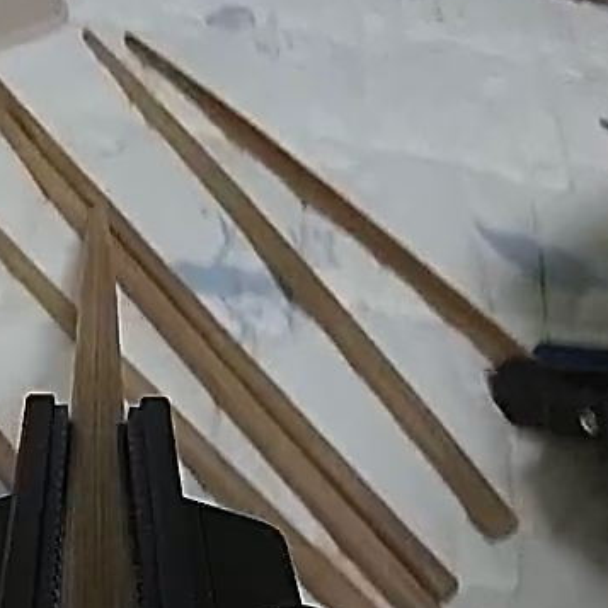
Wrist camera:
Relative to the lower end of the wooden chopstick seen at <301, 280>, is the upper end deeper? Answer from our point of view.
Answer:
Yes
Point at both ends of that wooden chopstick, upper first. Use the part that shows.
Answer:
<86, 31> and <510, 532>
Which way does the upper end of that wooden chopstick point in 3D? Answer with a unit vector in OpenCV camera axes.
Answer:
x=-0.55, y=-0.65, z=0.53
